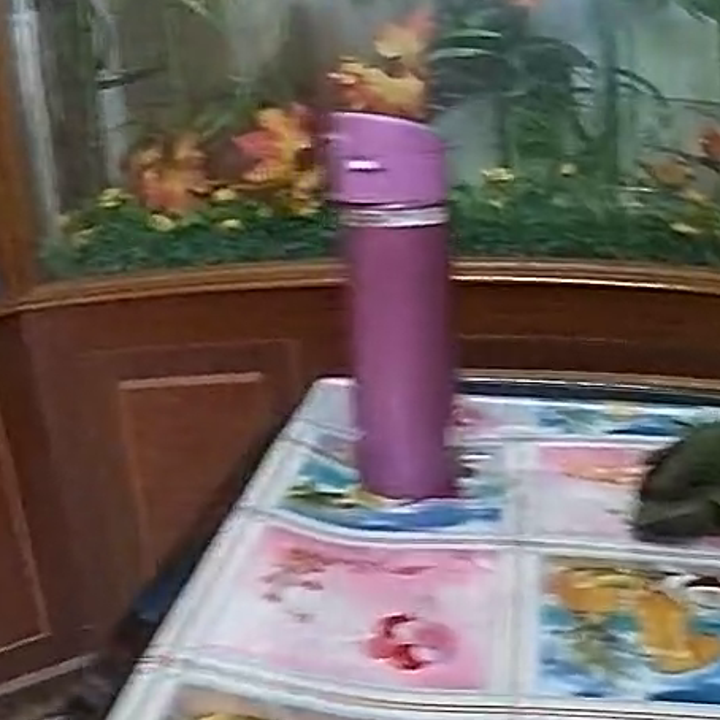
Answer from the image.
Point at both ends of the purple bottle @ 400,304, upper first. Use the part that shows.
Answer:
388,109 and 410,500
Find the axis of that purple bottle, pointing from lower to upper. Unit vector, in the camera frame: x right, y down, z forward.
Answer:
x=-0.06, y=-0.96, z=-0.28
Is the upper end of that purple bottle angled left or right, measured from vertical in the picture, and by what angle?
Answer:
left by 3°
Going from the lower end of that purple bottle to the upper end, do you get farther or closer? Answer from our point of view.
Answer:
closer
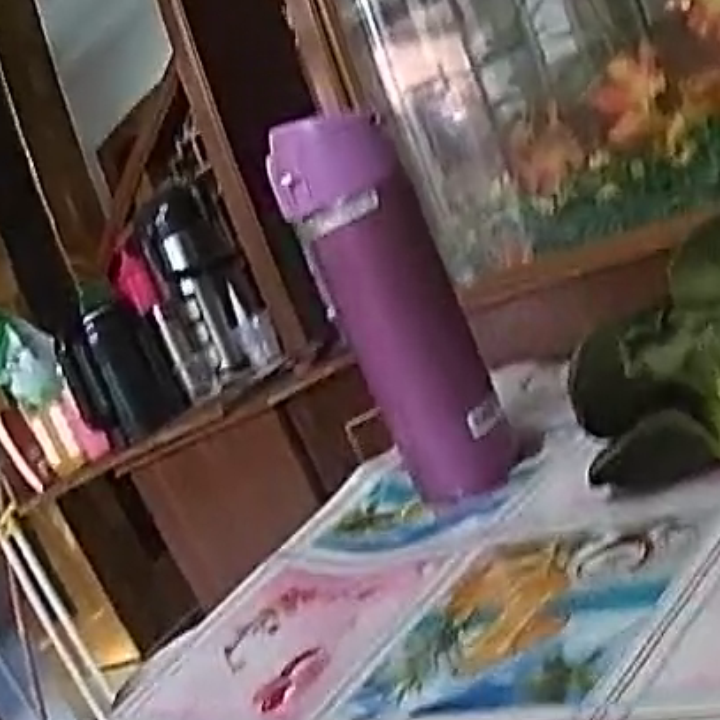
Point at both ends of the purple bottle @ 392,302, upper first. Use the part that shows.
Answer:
310,109 and 482,493
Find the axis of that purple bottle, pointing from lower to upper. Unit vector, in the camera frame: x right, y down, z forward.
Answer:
x=-0.46, y=-0.88, z=-0.11
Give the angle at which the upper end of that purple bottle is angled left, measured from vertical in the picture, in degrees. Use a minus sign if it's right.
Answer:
24
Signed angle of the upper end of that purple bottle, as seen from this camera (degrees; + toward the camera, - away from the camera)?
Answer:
5
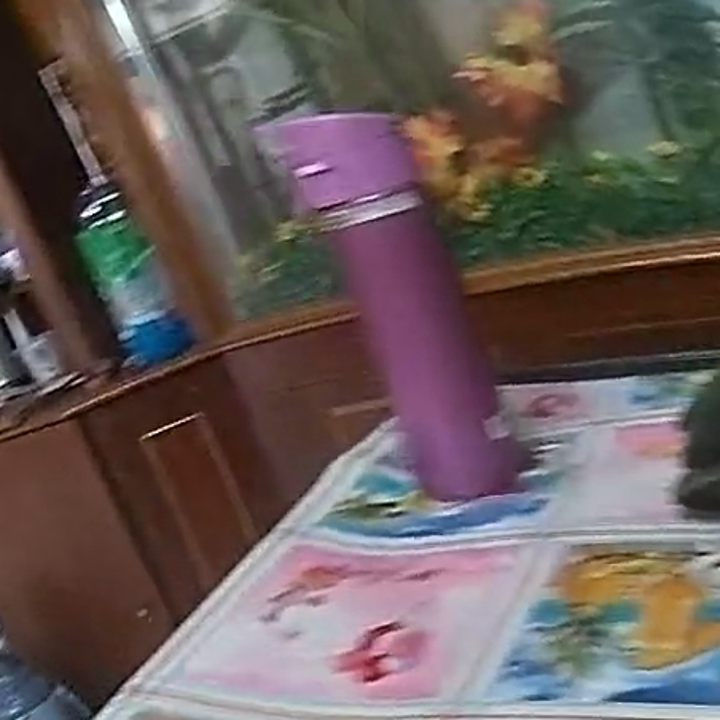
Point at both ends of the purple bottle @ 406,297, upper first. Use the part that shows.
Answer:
318,103 and 483,498
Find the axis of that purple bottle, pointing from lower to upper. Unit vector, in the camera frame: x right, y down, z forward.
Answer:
x=-0.36, y=-0.91, z=-0.20
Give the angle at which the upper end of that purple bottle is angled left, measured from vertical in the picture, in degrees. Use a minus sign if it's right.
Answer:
23
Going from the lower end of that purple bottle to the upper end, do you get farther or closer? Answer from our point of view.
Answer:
closer
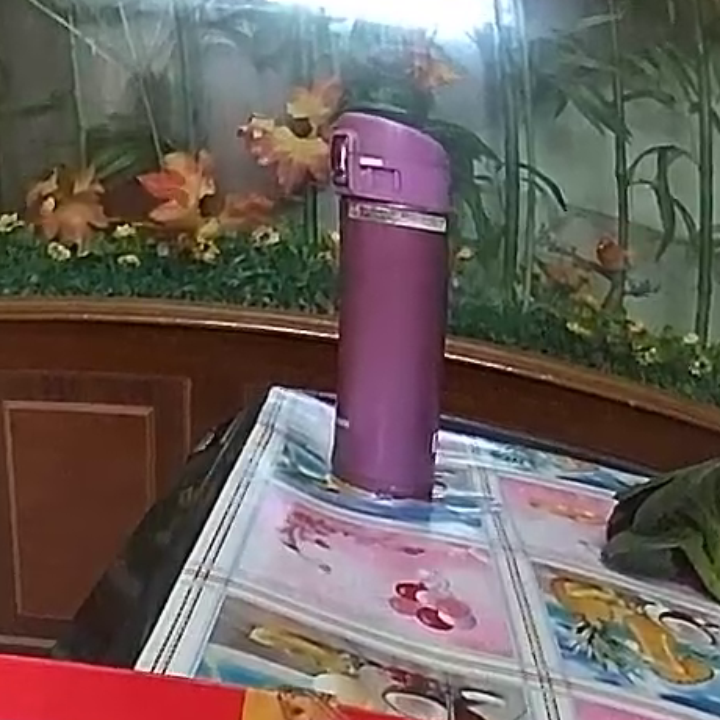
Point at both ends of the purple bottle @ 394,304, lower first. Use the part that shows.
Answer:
383,495 and 391,116
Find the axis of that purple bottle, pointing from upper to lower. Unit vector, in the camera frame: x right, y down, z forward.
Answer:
x=-0.09, y=0.98, z=0.16
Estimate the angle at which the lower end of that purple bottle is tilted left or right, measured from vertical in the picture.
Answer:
left by 1°
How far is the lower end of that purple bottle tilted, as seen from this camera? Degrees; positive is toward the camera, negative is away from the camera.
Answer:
-6
